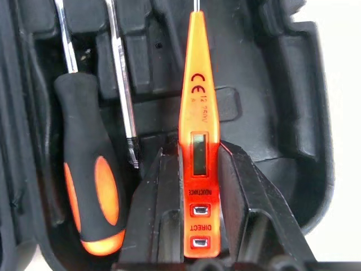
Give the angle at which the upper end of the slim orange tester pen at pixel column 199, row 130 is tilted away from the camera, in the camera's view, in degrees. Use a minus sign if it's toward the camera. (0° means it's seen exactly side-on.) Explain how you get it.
Ends: upper column 196, row 0; lower column 203, row 258
Axis, lower to upper (right, down, forward): x=-0.03, y=-1.00, z=-0.02
Result: 0

